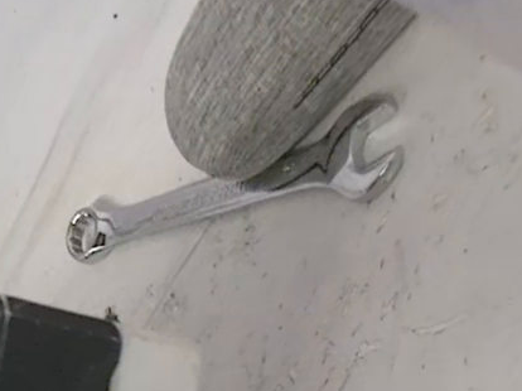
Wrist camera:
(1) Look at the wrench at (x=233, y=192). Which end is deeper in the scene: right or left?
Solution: the left end
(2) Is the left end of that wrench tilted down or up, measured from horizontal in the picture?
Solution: down
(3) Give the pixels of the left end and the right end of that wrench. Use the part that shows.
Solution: (x=64, y=240) and (x=403, y=143)
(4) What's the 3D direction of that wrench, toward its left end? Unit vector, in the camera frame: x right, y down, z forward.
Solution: [-0.70, 0.17, 0.70]
